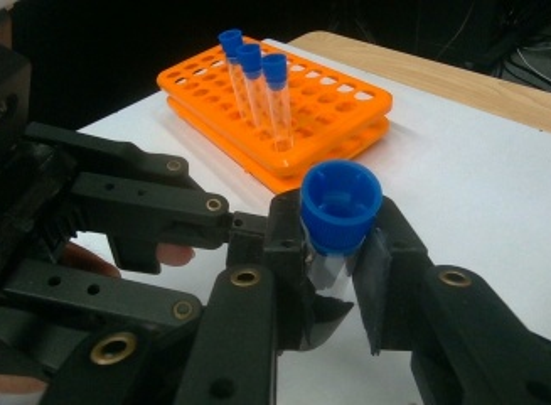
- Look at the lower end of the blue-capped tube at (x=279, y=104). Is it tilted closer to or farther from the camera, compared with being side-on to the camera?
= Farther from the camera.
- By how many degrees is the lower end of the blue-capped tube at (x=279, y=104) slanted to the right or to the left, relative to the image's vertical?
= To the right by 6 deg.
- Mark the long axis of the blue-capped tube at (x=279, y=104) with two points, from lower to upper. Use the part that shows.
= (x=284, y=150) and (x=274, y=54)
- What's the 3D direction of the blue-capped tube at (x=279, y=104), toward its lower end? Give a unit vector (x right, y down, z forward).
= [0.10, 0.68, 0.73]
